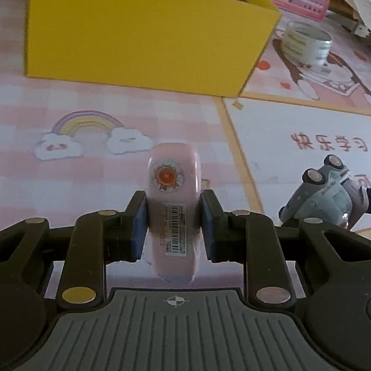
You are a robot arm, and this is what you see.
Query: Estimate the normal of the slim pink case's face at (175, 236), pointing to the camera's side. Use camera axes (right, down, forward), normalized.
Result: x=-0.02, y=0.39, z=-0.92
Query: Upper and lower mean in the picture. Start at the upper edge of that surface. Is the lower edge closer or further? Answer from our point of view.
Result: Further.
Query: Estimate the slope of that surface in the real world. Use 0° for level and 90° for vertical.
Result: 61°.
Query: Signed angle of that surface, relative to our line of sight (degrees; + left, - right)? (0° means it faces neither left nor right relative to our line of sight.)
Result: 4
